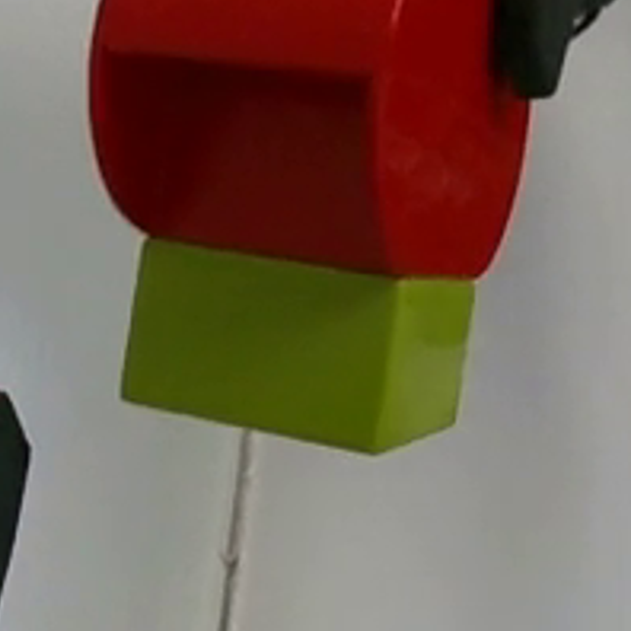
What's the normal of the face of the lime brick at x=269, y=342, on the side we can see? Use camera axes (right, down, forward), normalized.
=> [-0.23, 0.10, -0.97]
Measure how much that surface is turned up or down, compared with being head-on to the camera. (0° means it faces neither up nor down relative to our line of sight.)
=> down by 7°
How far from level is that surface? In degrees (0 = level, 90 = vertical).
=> 61°
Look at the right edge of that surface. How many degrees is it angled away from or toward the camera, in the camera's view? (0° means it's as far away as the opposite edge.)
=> toward by 15°
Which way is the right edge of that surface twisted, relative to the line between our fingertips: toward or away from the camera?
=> toward
